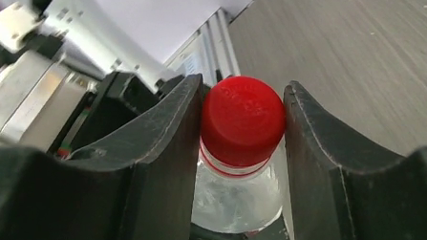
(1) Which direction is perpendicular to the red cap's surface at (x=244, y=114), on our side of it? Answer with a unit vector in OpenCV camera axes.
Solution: [0.01, -0.35, -0.94]
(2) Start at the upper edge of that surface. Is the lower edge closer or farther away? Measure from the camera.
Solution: Closer
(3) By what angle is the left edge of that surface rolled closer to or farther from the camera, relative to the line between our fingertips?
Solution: 5 degrees closer
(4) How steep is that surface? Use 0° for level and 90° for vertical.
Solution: 50 degrees
